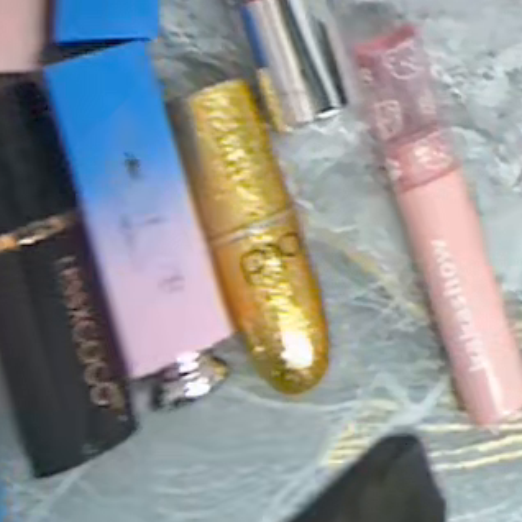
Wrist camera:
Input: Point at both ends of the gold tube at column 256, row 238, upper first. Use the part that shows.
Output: column 209, row 87 and column 304, row 392
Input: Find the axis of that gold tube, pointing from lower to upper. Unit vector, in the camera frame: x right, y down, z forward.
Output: x=-0.35, y=-0.93, z=-0.07
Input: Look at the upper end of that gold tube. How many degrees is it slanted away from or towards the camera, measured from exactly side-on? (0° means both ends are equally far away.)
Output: towards by 3°
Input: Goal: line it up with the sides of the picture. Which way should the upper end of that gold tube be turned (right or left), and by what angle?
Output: turn it right by 17°
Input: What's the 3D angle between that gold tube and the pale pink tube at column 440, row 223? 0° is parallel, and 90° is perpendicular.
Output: 2°
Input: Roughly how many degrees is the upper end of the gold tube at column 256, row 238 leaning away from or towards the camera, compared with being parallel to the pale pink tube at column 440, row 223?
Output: away by 2°
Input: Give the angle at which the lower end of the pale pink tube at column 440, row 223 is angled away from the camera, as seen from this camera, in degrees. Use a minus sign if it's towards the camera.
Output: 8
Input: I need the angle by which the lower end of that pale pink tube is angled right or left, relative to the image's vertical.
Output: right by 18°
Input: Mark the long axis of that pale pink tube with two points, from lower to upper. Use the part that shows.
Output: column 503, row 419 and column 379, row 34
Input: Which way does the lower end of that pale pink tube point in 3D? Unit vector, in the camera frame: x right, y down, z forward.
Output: x=0.35, y=0.93, z=0.10
